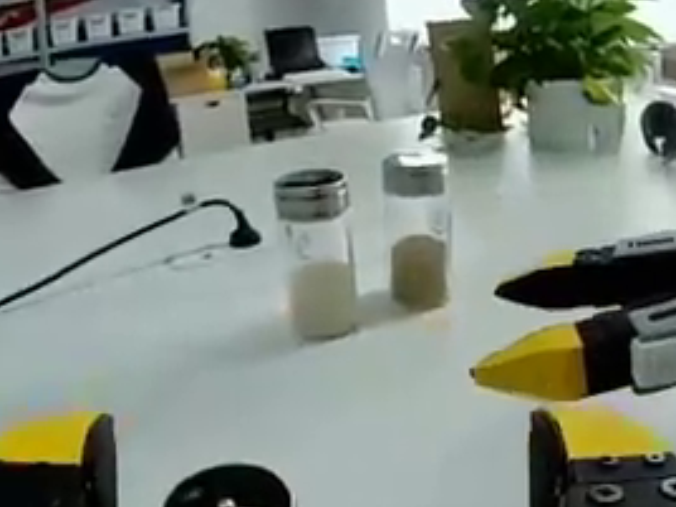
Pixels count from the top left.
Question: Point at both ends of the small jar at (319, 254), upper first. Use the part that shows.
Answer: (308, 169) and (329, 338)

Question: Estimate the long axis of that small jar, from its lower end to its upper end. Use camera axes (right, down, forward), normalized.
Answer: x=-0.10, y=-0.91, z=-0.39

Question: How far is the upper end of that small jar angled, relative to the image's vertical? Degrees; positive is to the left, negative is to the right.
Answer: 7

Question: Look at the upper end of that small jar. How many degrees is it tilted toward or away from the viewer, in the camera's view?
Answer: 24 degrees toward the viewer

